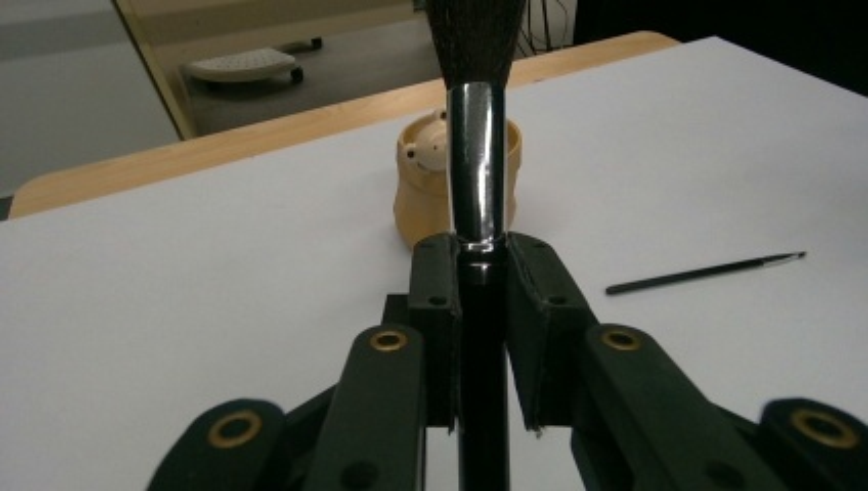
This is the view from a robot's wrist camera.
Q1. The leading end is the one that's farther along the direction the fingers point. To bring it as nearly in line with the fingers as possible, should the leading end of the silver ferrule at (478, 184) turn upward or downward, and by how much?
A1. turn it 75 deg downward

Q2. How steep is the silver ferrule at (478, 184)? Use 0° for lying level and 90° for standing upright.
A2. 47 deg

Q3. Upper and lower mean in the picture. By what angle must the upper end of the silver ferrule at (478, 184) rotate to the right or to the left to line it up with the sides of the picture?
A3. turn it 3 deg to the right

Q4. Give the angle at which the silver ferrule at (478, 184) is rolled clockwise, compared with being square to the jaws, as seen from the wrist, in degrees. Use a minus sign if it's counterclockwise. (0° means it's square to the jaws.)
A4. -4

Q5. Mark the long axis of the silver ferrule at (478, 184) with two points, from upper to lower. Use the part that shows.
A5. (472, 82) and (484, 281)

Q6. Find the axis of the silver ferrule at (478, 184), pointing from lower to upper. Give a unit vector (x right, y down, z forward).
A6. x=-0.06, y=-1.00, z=-0.04

